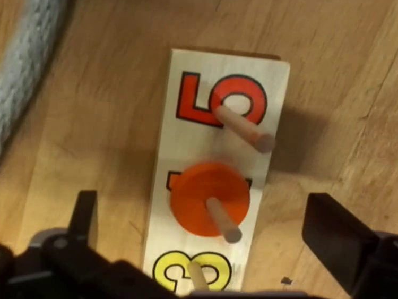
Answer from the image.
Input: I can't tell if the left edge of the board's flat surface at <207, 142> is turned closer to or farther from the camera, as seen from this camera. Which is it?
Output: Closer.
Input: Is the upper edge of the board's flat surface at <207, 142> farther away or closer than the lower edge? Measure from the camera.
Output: Closer.
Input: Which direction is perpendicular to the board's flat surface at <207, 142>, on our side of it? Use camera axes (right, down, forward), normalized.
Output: x=0.19, y=0.29, z=-0.94
